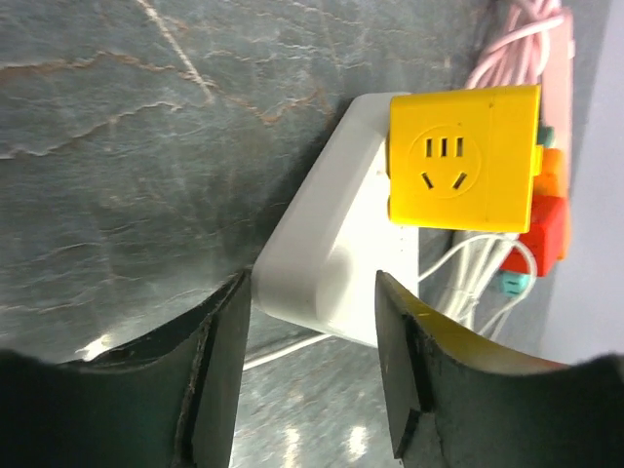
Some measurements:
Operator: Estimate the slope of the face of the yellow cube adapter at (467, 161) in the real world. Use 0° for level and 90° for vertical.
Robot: 77 deg
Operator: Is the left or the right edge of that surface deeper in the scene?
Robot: left
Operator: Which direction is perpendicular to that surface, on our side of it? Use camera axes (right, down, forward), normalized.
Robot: x=-0.53, y=0.25, z=-0.81
